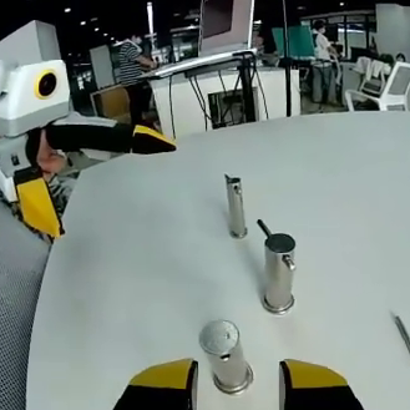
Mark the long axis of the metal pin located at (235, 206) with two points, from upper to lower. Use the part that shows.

(232, 174) and (238, 237)

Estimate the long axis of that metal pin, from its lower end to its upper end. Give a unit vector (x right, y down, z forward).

[-0.15, -0.82, -0.55]

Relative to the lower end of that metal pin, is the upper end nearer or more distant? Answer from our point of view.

Nearer.

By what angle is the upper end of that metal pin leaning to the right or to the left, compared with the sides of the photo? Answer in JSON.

{"direction": "left", "degrees": 5}

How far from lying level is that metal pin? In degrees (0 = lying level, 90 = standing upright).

88 deg.

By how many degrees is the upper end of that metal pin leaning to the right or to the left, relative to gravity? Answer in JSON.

{"direction": "right", "degrees": 1}

